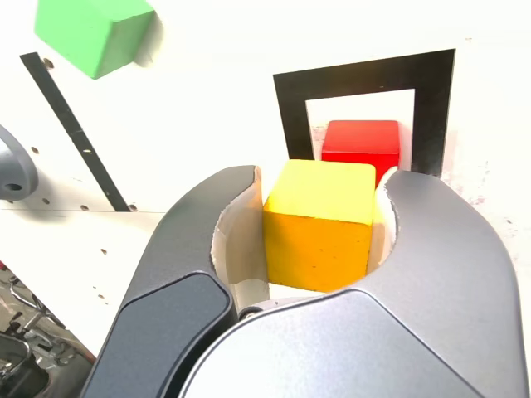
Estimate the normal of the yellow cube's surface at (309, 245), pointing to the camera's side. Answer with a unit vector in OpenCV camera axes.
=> x=-0.29, y=0.46, z=-0.84
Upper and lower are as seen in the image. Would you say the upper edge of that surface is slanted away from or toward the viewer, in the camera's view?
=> toward
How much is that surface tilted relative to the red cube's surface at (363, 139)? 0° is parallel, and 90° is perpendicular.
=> 81 degrees
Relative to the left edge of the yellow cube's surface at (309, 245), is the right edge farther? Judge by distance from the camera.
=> no
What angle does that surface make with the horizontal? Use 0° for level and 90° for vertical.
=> 10 degrees
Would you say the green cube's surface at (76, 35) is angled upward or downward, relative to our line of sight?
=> down
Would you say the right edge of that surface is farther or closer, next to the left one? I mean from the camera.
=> closer
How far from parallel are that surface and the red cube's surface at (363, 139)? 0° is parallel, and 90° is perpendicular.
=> 90 degrees
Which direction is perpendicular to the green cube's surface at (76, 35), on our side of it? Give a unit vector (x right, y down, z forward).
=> x=-0.24, y=0.59, z=-0.77
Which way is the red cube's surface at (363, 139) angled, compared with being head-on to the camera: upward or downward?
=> up
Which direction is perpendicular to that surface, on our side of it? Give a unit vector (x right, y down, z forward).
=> x=-0.13, y=-0.81, z=-0.58
